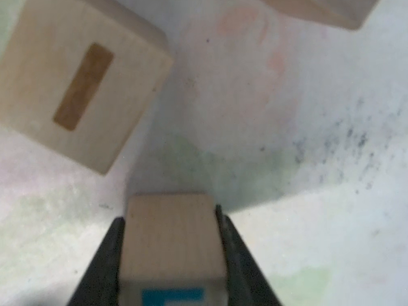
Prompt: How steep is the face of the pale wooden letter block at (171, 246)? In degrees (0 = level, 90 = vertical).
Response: 87 degrees

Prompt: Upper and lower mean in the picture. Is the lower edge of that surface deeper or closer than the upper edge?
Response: closer

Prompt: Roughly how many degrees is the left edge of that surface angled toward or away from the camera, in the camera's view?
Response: 1 degree toward

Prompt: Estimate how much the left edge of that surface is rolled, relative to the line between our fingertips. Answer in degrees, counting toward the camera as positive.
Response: 0

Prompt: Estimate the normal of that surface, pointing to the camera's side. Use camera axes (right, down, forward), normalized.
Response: [0.06, -0.87, -0.48]

